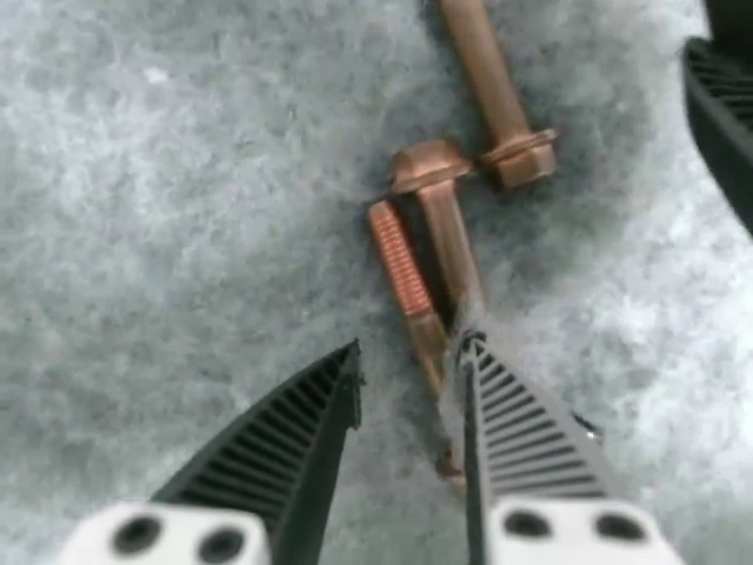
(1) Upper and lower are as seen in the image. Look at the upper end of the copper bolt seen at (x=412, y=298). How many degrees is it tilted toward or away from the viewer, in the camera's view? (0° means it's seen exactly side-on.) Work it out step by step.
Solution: Ends: upper (x=377, y=203); lower (x=448, y=395)
Axis, lower to upper (right, down, forward): [-0.35, -0.93, -0.08]
Result: Toward the viewer by 8 deg.
